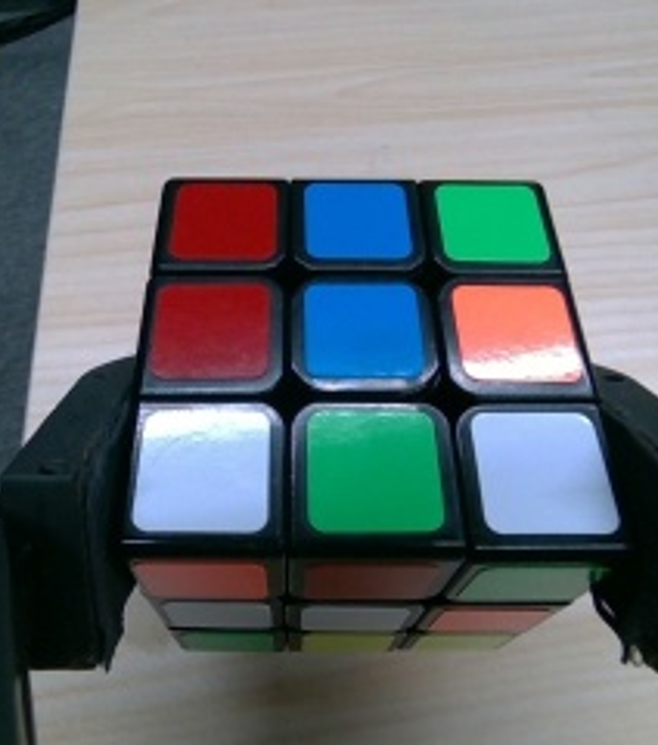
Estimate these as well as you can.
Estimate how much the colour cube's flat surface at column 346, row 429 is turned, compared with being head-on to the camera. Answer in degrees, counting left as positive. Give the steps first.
Normal (right, down, forward): [0.06, -0.47, -0.88]
Result: -6
